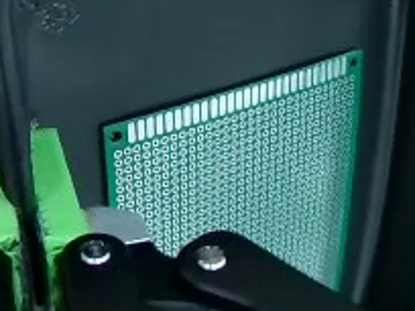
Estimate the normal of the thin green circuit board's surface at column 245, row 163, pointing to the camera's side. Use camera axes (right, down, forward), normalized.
[0.49, 0.43, -0.76]

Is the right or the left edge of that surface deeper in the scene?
The right edge.

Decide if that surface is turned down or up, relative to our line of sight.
Down.

